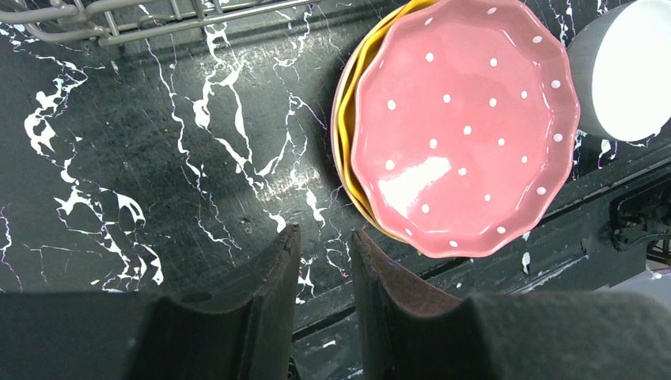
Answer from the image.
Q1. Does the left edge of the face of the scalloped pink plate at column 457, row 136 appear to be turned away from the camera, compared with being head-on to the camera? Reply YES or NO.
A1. NO

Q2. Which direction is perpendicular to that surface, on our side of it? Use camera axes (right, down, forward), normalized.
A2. (0.27, 0.15, -0.95)

